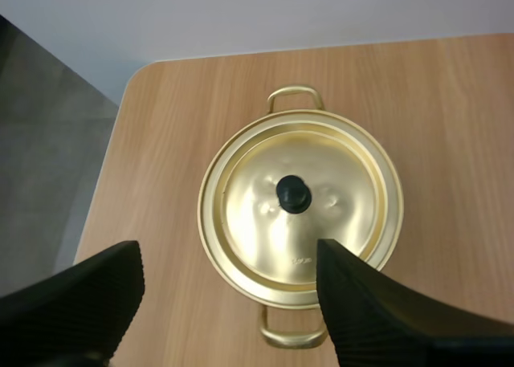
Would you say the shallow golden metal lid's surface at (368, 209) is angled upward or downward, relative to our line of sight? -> Up
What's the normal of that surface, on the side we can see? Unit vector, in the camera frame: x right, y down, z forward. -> x=-0.27, y=-0.32, z=-0.91
